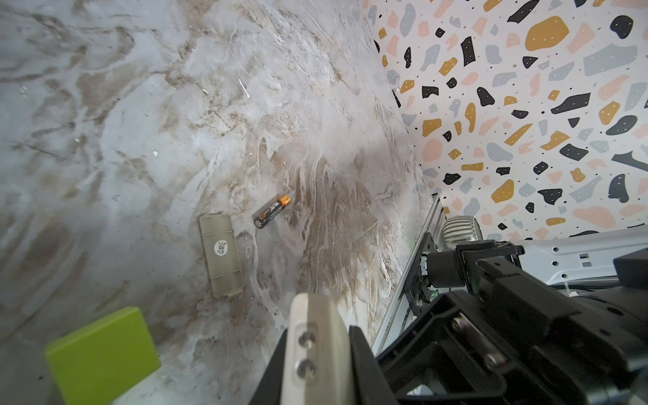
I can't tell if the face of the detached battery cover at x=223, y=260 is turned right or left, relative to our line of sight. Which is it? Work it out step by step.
Normal (right, down, forward): x=0.74, y=-0.26, z=-0.62
Result: right
